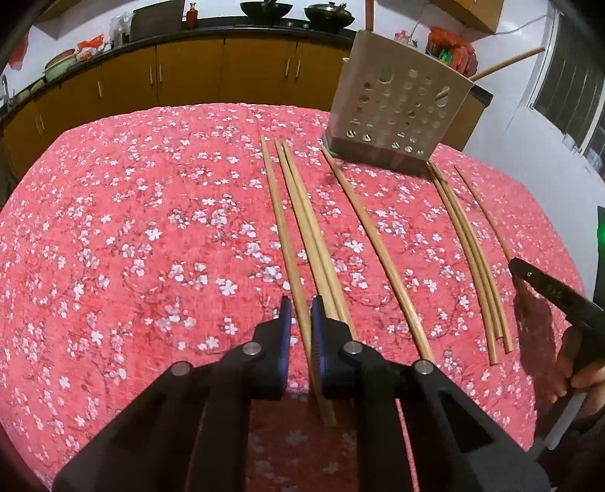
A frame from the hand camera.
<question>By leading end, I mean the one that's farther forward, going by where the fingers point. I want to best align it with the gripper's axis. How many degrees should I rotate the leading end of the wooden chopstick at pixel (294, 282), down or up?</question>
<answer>Turn it down by 41°</answer>
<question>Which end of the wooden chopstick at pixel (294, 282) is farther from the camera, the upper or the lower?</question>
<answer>Upper</answer>
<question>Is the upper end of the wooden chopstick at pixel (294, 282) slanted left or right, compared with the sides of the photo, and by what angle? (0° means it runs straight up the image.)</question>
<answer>Left by 12°</answer>
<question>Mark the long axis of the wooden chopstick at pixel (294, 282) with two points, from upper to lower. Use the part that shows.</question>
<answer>(263, 135) and (328, 427)</answer>
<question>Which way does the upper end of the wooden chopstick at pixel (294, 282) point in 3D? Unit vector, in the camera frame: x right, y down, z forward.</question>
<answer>x=-0.21, y=-0.81, z=0.55</answer>
